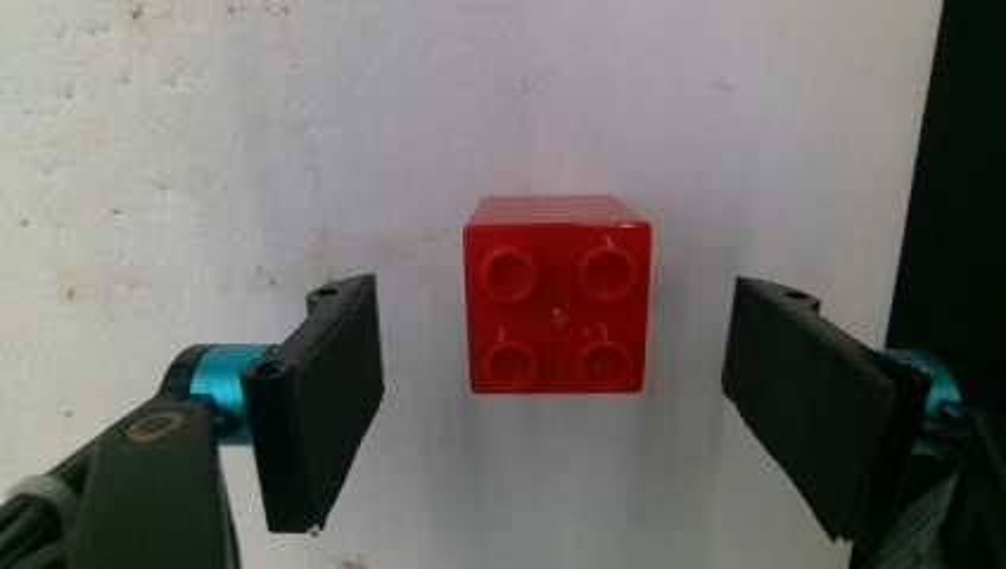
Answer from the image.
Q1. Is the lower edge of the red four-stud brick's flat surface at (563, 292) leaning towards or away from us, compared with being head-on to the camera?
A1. Away.

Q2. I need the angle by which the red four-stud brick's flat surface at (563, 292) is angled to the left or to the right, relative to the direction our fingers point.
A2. Left by 2 degrees.

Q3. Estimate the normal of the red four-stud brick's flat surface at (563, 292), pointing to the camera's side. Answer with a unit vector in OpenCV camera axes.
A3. x=-0.03, y=0.23, z=-0.97

